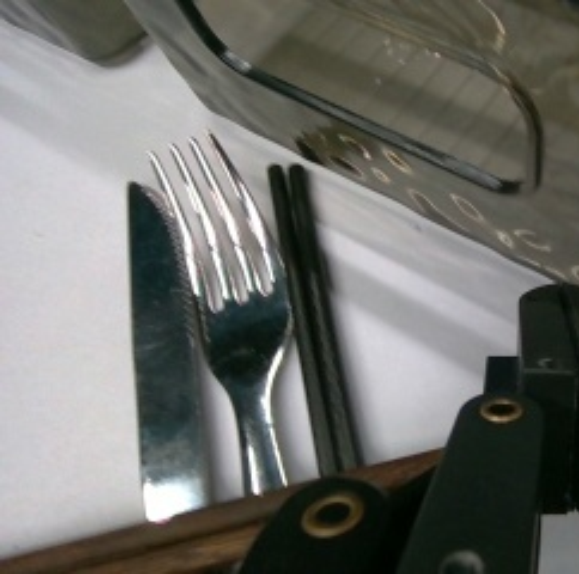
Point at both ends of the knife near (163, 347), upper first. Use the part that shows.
(150, 183) and (177, 516)
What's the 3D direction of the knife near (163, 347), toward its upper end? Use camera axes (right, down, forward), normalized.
x=-0.16, y=-0.85, z=0.51
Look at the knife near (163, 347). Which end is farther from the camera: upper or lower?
upper
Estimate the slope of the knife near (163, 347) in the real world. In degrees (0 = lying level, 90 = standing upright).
1°
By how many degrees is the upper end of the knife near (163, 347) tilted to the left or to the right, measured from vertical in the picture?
left by 5°
